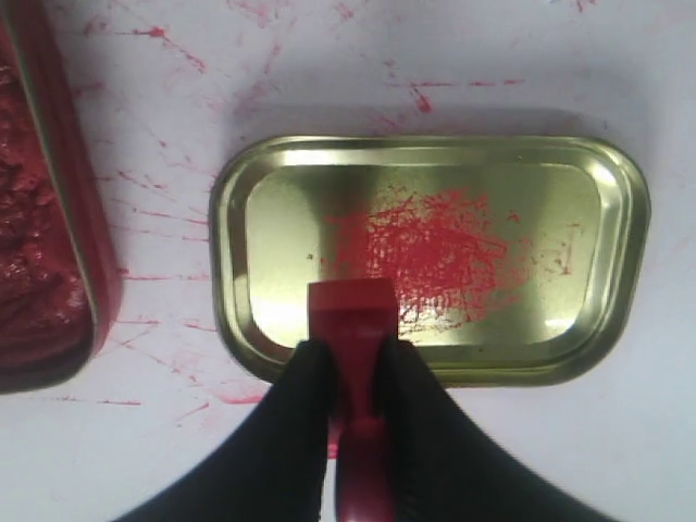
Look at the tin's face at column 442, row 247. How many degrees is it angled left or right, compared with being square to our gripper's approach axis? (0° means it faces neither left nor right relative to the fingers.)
3 deg right

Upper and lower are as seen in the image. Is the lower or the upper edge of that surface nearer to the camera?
upper

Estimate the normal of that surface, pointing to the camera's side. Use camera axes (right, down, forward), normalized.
(0.05, 0.37, -0.93)

